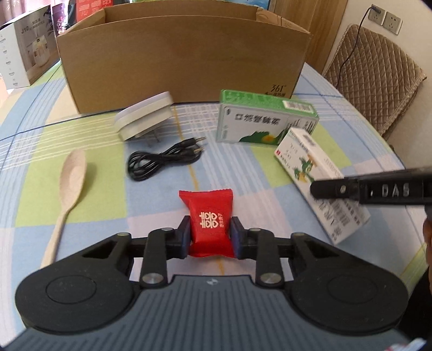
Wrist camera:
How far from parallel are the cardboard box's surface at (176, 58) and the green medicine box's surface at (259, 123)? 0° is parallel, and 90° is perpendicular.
12 deg
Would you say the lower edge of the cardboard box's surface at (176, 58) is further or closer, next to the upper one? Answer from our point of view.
Further
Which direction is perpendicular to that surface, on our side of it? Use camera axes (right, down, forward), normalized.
[0.18, 0.84, -0.51]
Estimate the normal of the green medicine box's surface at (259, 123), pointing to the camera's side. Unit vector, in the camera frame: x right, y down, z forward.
[0.00, 0.80, -0.60]
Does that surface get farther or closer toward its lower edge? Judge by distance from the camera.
Farther
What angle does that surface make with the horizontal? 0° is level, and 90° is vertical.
88 deg
